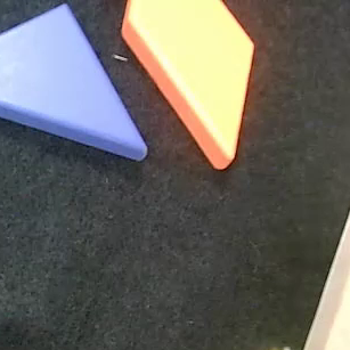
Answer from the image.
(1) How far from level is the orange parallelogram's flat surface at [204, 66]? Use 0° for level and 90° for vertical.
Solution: 2 degrees
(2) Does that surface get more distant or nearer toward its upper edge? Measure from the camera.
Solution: more distant
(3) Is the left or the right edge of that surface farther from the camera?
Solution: the right edge
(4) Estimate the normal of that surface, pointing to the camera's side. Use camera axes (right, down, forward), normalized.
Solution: (0.28, -0.26, -0.92)
